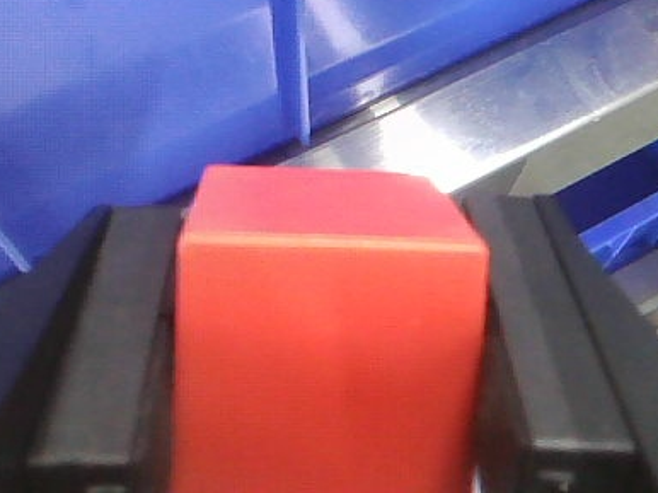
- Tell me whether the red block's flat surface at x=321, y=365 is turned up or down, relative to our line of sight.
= down
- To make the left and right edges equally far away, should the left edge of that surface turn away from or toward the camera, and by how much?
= turn it away from the camera by 5°
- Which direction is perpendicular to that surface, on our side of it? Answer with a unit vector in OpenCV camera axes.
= (0.08, 0.36, -0.93)
